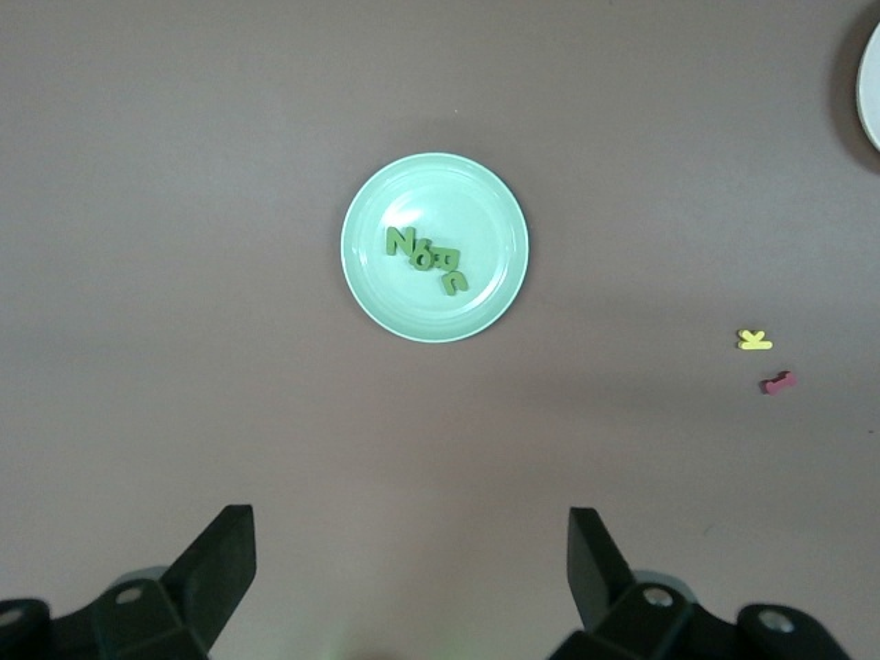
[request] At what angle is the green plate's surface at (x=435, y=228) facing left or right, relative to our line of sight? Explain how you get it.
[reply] Normal (right, down, forward): [-0.04, 0.17, -0.98]
Result: 3 degrees left
